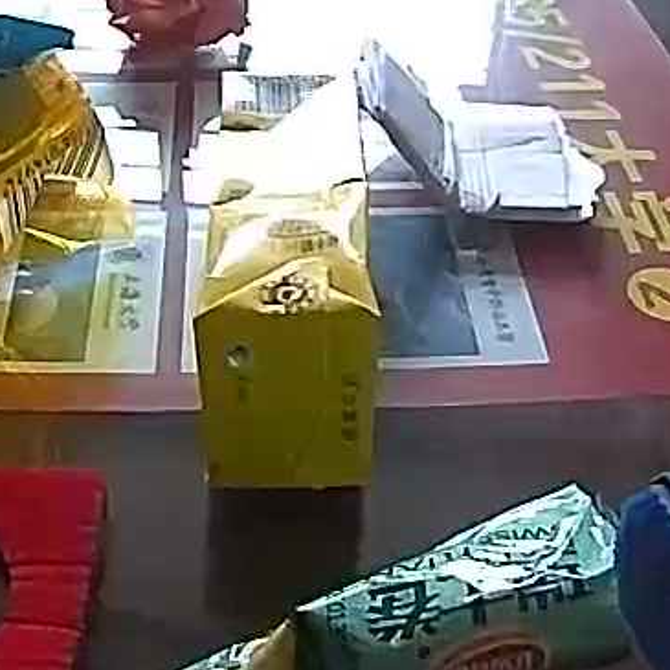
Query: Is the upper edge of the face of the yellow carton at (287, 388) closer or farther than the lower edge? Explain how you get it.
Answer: Normal (right, down, forward): x=0.05, y=0.58, z=-0.81
Result: Closer
